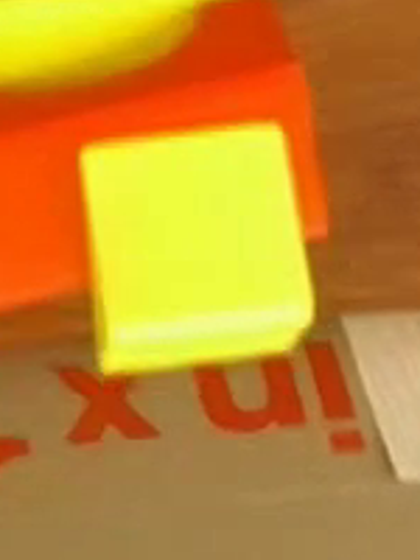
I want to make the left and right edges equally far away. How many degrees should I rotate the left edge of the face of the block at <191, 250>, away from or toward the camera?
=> Turn it 3° away from the camera
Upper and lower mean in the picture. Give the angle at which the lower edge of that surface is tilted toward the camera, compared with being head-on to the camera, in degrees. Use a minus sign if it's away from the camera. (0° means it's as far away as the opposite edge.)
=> 3
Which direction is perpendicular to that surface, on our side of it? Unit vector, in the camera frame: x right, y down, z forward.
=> (0.06, -0.04, -1.00)
